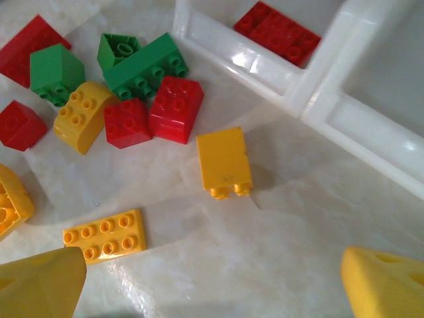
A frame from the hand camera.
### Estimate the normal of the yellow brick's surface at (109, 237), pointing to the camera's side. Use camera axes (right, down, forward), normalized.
[-0.18, -0.25, -0.95]

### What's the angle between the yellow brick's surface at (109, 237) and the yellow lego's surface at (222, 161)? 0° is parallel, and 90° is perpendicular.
1°

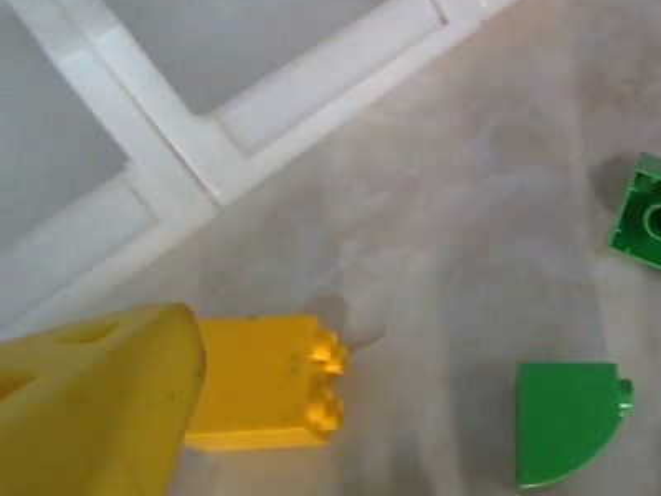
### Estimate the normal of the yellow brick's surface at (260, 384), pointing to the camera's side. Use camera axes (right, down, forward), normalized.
[-0.20, -0.38, -0.90]

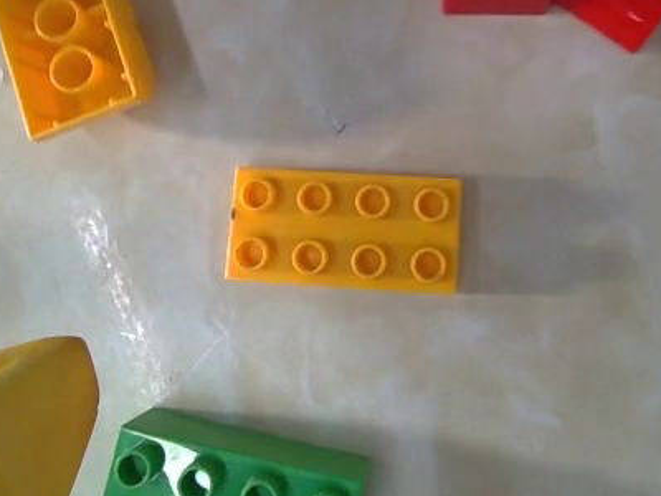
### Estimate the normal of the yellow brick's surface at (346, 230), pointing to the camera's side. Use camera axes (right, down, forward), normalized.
[-0.16, 0.02, -0.99]

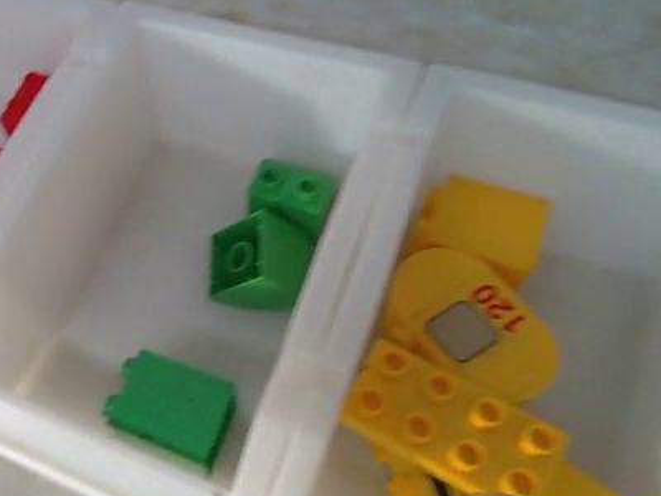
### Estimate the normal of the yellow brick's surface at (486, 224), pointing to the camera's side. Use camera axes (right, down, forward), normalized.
[0.08, -0.44, -0.89]

